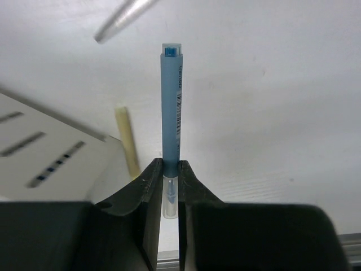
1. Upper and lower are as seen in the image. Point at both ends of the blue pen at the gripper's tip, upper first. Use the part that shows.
(171, 43) and (170, 218)
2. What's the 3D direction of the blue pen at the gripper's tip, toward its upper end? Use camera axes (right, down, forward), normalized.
(0.02, -0.89, -0.46)
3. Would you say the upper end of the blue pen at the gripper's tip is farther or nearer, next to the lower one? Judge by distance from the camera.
nearer
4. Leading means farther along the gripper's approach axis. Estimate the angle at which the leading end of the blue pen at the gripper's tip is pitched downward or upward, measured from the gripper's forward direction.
68 degrees up
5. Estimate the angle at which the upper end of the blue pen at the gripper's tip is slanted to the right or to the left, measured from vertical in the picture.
0 degrees
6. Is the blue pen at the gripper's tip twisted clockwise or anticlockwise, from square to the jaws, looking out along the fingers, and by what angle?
1 degree clockwise
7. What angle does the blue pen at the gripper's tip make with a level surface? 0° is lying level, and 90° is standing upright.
8 degrees
